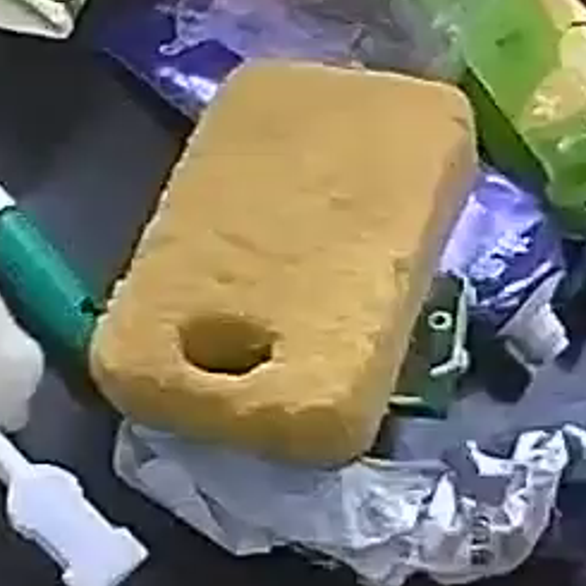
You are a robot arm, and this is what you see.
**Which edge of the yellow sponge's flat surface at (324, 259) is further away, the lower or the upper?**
Upper

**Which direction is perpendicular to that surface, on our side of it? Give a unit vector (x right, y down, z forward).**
(-0.12, -0.63, -0.77)

